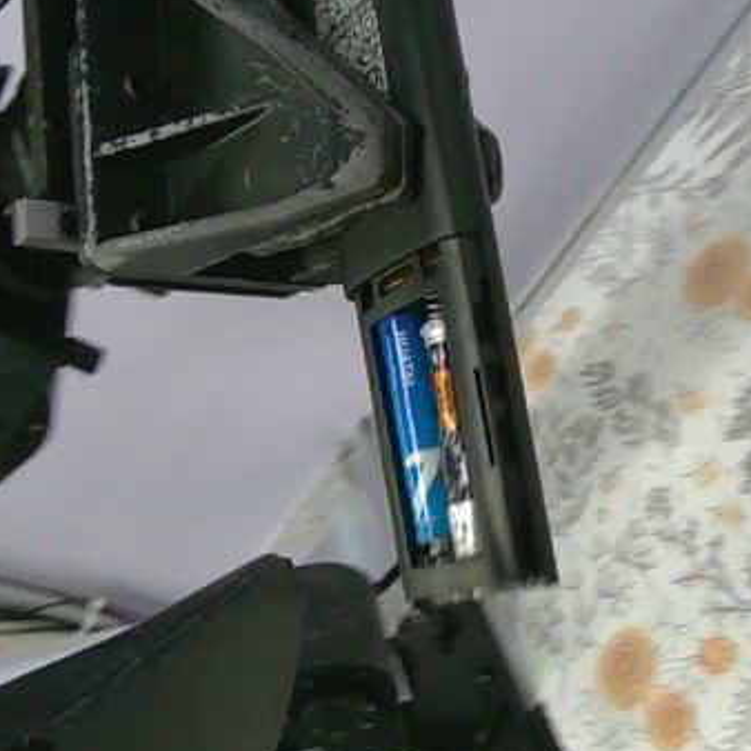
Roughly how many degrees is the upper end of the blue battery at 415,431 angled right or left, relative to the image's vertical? 9 deg left.
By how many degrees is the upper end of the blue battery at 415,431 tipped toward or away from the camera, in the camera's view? 10 deg away from the camera.
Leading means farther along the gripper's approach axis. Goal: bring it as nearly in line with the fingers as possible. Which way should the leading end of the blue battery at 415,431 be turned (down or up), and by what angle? Turn it 32 deg down.
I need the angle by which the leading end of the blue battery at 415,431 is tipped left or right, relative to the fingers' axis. 12 deg left.
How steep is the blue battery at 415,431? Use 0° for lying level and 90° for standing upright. 23 deg.
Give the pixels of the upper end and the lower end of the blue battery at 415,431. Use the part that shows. 395,307 and 435,553
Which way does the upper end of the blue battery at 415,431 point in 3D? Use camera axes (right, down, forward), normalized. [-0.14, -0.96, 0.24]
